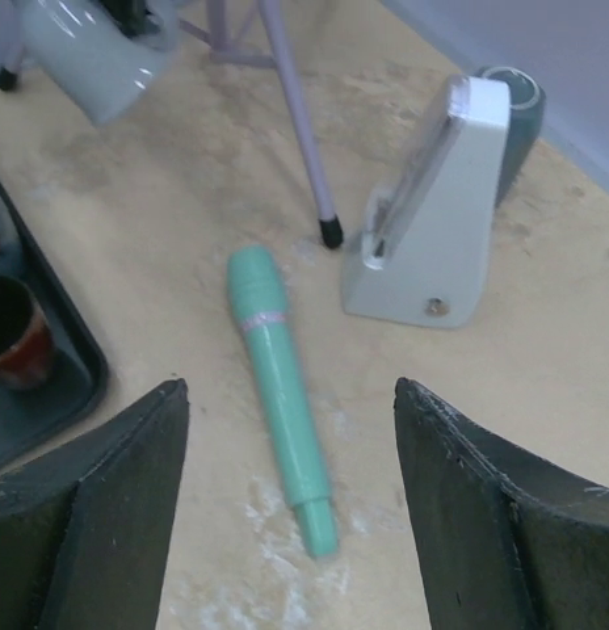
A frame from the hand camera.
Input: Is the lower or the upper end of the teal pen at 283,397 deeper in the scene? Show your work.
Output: Ends: upper 245,248; lower 324,555
Axis, lower to upper (right, down, forward): x=-0.26, y=-0.90, z=0.36
Result: the upper end
